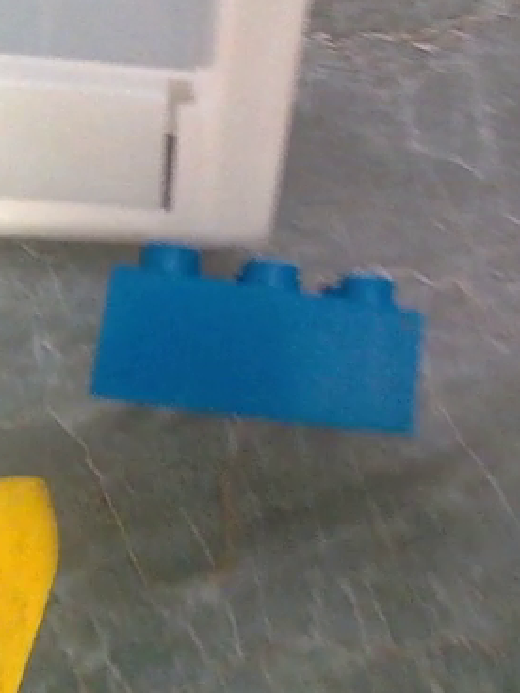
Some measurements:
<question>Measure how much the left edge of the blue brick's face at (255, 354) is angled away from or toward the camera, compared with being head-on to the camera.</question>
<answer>6 degrees toward the camera</answer>
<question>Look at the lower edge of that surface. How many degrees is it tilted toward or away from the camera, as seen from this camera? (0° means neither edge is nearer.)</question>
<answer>1 degree toward the camera</answer>
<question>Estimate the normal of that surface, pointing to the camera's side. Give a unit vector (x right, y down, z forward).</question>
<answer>(0.11, -0.03, -0.99)</answer>
